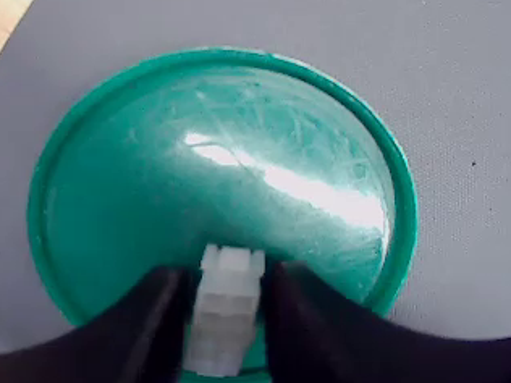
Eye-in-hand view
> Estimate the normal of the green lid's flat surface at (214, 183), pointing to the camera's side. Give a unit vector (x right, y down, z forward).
(-0.02, 0.13, -0.99)
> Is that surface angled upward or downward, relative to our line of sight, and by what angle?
Down by 6°.
